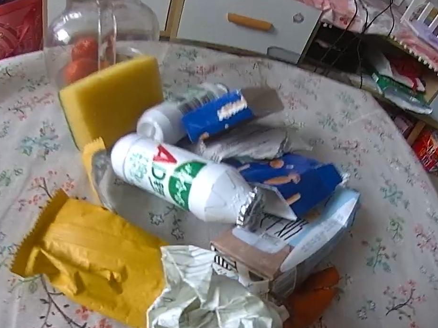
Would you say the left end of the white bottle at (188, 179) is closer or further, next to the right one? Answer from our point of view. Further.
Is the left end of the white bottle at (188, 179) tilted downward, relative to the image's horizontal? Nope.
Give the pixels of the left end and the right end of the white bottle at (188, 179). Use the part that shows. (113, 146) and (262, 216)
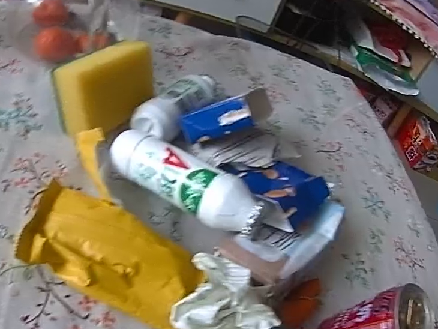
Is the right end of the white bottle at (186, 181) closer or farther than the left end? Closer.
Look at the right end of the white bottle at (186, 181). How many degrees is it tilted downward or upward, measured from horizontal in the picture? Downward by 30 degrees.
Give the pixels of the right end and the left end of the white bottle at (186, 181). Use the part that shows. (257, 224) and (113, 141)
